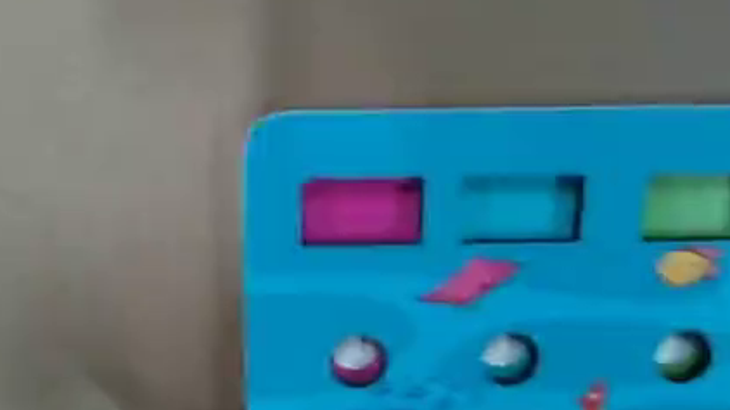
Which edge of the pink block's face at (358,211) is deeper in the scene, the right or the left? The right edge.
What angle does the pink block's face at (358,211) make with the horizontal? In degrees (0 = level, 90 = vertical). 0 degrees.
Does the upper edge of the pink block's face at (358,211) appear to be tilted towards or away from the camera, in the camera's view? Towards the camera.
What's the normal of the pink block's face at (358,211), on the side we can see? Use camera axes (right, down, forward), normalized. [0.15, 0.15, -0.98]
